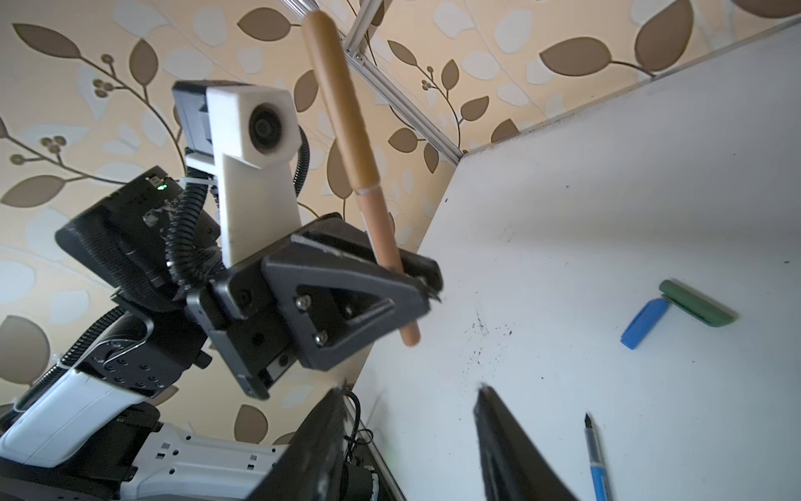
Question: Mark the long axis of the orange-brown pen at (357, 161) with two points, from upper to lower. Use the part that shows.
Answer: (312, 11) and (393, 276)

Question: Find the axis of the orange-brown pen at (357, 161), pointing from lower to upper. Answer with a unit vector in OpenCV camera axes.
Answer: [-0.27, -0.88, -0.38]

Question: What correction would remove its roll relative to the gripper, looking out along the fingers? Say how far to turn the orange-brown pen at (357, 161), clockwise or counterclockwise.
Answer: Turn it clockwise by 15°

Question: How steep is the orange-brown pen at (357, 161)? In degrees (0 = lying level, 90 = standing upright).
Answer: 53°

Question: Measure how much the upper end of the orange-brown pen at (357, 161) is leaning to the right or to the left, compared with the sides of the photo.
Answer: To the left by 17°

